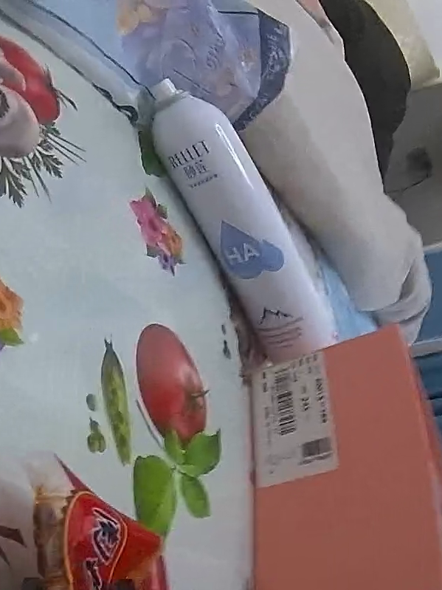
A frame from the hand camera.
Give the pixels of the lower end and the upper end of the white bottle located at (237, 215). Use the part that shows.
(305, 355) and (158, 83)

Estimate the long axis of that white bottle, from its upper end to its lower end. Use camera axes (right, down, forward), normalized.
x=0.44, y=0.86, z=0.27

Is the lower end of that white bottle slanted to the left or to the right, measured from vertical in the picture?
to the right

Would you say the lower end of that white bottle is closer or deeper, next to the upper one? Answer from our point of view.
deeper

